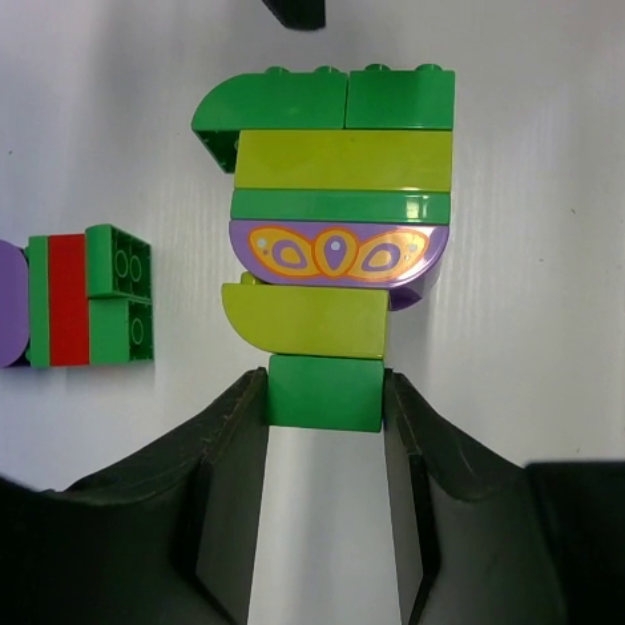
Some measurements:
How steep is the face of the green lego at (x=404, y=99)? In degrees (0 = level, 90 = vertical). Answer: 11 degrees
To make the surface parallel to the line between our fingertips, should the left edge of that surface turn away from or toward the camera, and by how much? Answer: turn it toward the camera by 5 degrees
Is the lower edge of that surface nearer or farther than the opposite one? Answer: nearer
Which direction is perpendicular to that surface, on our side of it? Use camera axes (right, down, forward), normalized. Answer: [-0.16, -0.23, -0.96]
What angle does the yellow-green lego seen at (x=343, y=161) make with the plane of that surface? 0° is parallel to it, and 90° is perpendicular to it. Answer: 0 degrees
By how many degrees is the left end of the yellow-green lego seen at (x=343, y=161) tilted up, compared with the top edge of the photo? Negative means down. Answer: 2
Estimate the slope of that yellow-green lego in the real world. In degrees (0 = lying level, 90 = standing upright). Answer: 5 degrees
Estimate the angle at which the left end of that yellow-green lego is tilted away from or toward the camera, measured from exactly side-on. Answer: away by 8 degrees
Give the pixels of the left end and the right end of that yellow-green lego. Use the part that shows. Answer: (x=233, y=158) and (x=452, y=165)
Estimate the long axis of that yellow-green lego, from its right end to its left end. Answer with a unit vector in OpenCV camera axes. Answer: [-0.98, -0.06, 0.18]
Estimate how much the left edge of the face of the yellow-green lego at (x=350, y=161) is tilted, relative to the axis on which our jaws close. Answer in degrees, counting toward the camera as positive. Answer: -5
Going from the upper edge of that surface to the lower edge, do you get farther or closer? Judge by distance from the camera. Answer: closer
